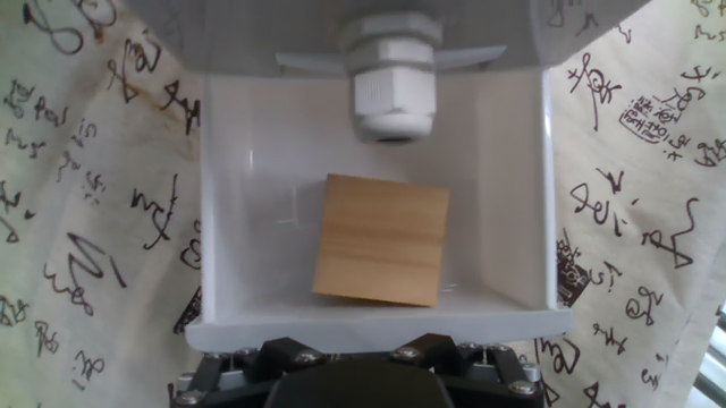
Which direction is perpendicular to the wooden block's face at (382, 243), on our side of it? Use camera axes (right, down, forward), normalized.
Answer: x=0.05, y=-0.05, z=-1.00
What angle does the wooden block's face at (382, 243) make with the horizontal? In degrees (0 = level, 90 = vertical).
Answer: 2°
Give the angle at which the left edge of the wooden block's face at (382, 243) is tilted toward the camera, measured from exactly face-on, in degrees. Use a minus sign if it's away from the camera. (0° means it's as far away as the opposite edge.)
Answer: 5
